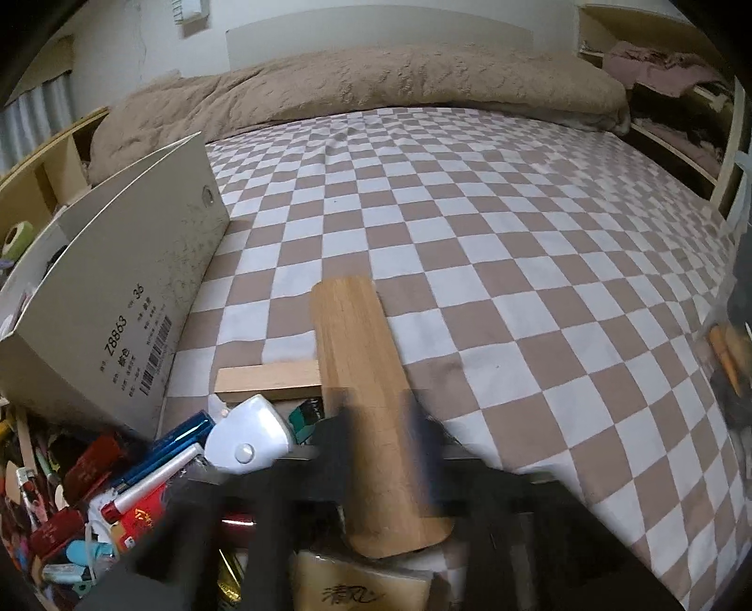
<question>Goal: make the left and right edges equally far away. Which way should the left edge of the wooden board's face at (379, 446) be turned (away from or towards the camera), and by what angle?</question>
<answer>turn it 2 degrees towards the camera</answer>
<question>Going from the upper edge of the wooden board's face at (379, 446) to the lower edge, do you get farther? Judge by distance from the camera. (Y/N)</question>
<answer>N</answer>
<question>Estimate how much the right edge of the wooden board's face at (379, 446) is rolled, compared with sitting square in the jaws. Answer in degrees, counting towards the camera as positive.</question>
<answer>2</answer>
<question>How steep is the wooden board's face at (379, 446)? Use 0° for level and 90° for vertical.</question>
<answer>8 degrees</answer>
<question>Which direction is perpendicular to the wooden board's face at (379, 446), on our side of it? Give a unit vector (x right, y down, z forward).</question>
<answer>[-0.03, -0.75, -0.66]</answer>
